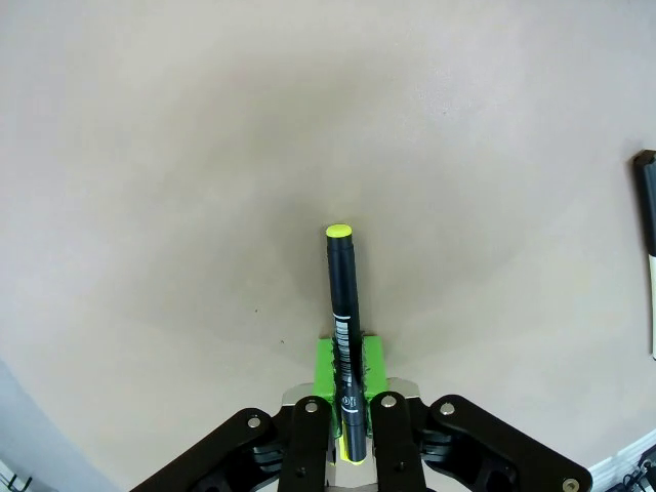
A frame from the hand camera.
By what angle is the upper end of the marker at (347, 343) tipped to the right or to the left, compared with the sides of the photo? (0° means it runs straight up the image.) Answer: 5 deg left
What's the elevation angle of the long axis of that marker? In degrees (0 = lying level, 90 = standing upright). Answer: 11 deg
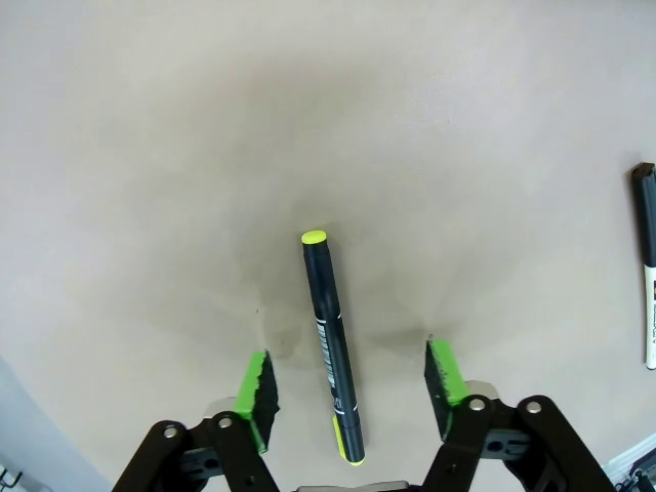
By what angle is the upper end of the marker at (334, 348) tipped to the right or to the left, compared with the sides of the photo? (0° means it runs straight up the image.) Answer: 10 deg left
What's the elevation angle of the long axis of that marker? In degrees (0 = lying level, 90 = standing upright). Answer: 1 deg
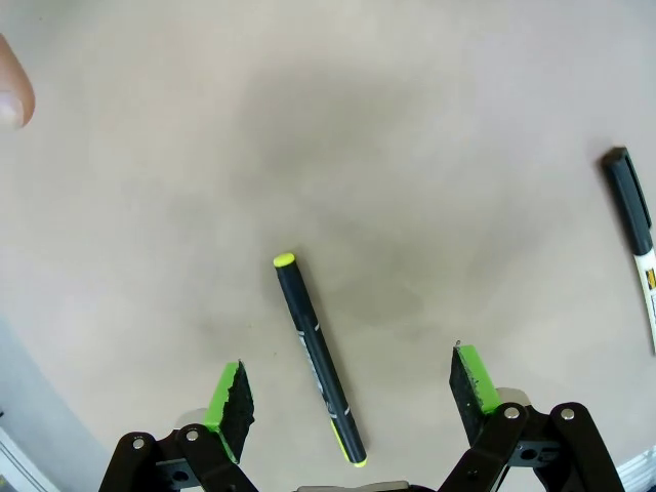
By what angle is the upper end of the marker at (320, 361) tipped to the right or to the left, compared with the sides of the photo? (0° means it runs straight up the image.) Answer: 20 deg left
